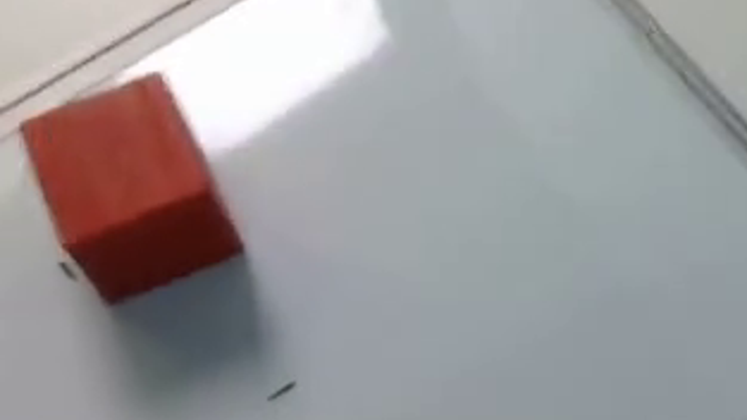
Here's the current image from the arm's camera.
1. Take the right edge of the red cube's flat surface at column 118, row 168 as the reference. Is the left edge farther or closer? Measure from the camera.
farther
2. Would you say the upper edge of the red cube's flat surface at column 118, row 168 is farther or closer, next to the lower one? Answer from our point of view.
farther
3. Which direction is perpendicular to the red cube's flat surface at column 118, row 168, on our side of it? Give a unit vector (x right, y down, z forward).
[-0.11, -0.39, -0.91]
